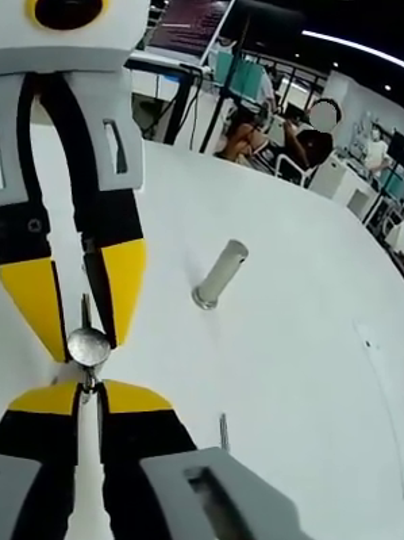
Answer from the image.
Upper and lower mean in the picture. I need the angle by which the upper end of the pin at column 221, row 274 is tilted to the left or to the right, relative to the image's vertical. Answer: 35° to the right
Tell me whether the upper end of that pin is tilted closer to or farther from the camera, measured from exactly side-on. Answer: closer to the camera
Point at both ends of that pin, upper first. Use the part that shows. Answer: column 242, row 242 and column 198, row 305
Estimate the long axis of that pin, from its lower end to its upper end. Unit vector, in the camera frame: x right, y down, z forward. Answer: [0.45, -0.68, -0.58]
